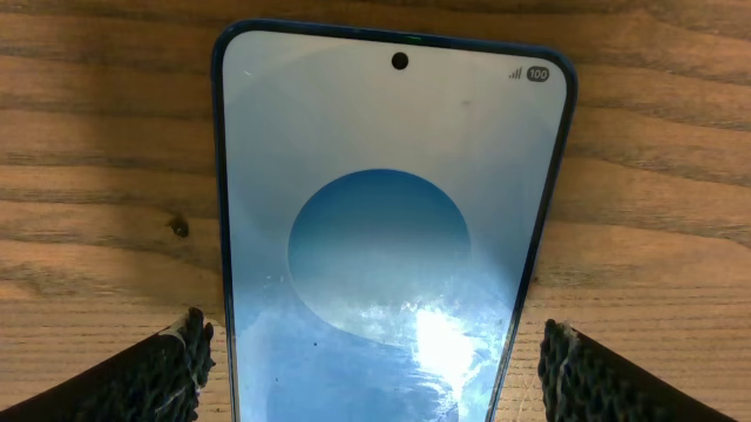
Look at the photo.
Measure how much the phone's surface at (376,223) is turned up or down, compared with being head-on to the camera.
21° down.
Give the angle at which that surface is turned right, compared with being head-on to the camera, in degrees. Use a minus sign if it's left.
3
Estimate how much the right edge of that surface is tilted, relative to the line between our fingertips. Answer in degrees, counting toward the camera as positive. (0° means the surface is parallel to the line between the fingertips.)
-3
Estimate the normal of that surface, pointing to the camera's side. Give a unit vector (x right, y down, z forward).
[0.04, 0.33, -0.94]
